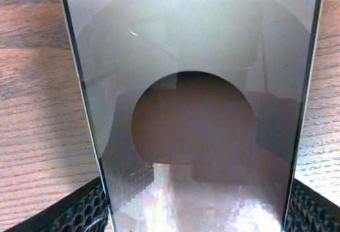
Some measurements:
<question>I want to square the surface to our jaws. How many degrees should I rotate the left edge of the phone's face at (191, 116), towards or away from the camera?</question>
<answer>Turn it towards the camera by 1 deg.</answer>
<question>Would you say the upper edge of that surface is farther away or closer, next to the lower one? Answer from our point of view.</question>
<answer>Closer.</answer>
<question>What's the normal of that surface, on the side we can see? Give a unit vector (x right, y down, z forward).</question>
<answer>x=-0.15, y=0.34, z=-0.93</answer>
